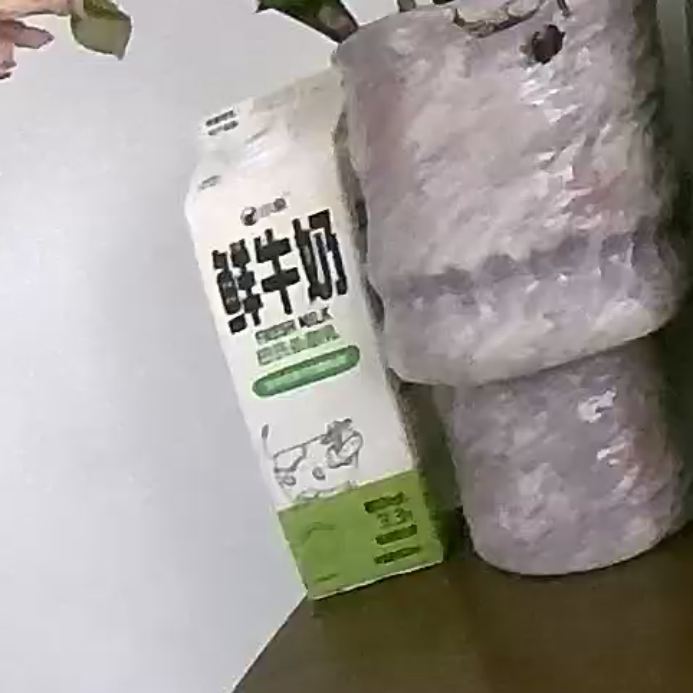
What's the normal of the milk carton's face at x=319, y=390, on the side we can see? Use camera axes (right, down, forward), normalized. x=-0.24, y=0.25, z=-0.94
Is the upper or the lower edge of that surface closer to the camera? the upper edge
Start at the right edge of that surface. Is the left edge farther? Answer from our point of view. yes
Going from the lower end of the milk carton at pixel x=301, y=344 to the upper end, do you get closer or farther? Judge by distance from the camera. closer
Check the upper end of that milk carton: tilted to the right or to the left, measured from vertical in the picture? to the left
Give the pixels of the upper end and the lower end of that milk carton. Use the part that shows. x=243, y=101 and x=381, y=586
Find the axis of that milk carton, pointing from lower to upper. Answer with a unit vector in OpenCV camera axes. x=-0.32, y=-0.94, z=-0.15
